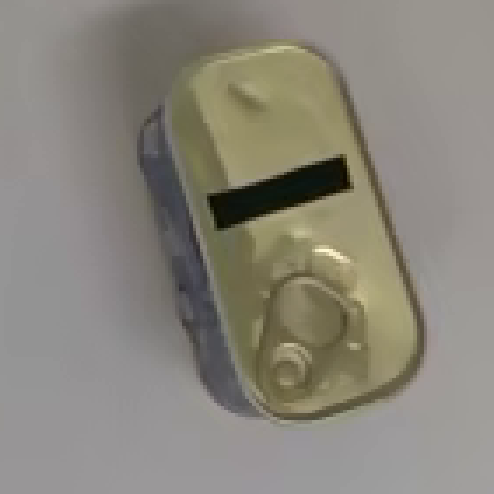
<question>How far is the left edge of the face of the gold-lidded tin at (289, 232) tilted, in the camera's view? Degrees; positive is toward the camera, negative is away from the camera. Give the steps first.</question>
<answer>Normal (right, down, forward): [0.27, -0.11, -0.96]
Result: 18</answer>
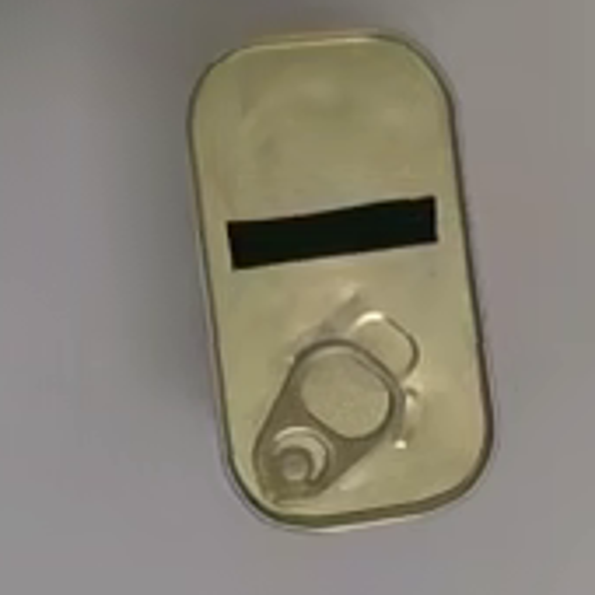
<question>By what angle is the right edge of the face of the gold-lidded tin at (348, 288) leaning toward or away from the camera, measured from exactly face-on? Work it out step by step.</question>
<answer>Normal (right, down, forward): [0.04, -0.06, -1.00]
Result: 4 degrees away</answer>
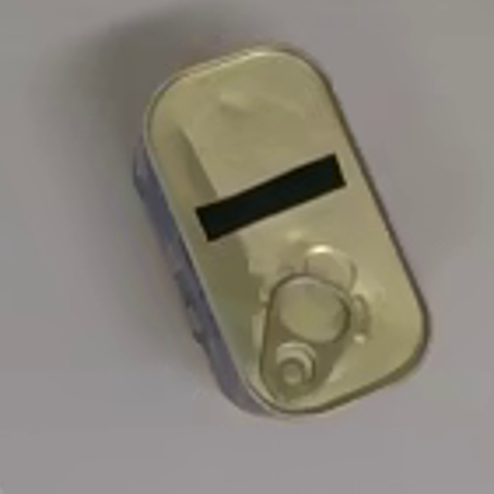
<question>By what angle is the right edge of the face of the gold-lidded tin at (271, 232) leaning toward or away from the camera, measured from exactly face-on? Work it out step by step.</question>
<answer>Normal (right, down, forward): [0.17, -0.15, -0.97]
Result: 11 degrees away</answer>
